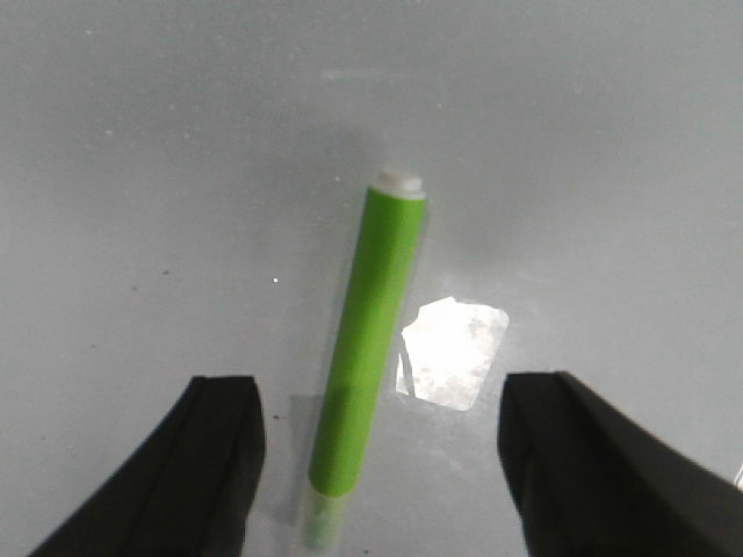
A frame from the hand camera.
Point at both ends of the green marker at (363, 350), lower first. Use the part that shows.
(318, 548) and (404, 173)
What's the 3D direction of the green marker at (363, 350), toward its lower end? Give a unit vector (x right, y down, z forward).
x=-0.21, y=0.92, z=0.33
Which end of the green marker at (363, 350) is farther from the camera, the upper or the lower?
lower
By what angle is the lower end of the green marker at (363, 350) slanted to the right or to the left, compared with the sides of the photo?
13 degrees left
